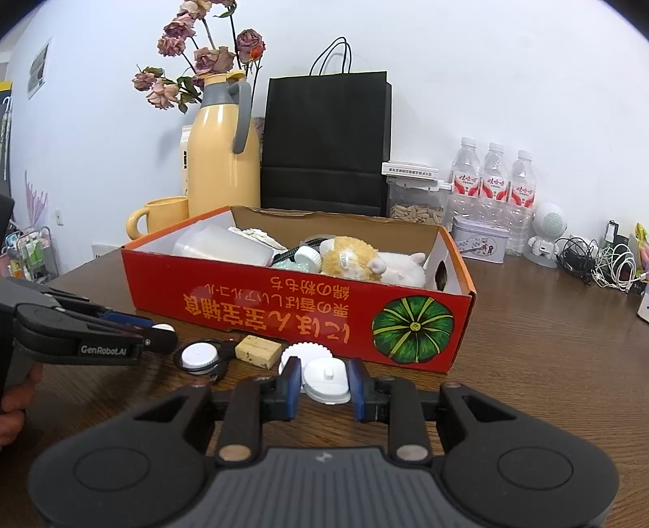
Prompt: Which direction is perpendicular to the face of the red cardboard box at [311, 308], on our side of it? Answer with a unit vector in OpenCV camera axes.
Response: x=-0.26, y=0.38, z=-0.89

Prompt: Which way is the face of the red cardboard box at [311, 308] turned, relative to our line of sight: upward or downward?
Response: downward

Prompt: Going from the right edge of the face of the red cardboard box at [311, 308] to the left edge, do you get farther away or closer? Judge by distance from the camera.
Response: farther away

